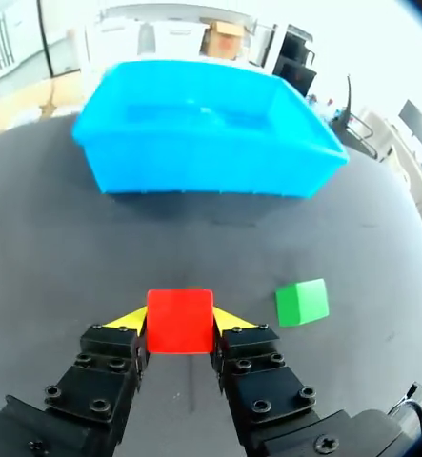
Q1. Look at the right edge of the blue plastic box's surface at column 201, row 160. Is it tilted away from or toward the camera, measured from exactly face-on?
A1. away from the camera

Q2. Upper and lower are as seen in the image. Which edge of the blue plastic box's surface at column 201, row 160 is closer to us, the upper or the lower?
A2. the upper edge

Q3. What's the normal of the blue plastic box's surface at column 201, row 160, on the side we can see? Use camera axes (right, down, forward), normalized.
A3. (0.11, 0.91, -0.39)

